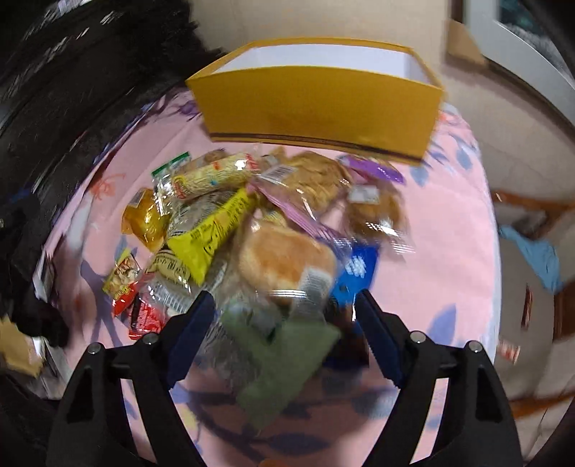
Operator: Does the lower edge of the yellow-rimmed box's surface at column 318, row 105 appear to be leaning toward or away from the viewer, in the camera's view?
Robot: away
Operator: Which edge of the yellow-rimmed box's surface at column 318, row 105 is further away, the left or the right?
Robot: left
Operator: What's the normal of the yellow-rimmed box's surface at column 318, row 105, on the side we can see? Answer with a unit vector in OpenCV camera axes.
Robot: (-0.30, 0.85, -0.43)
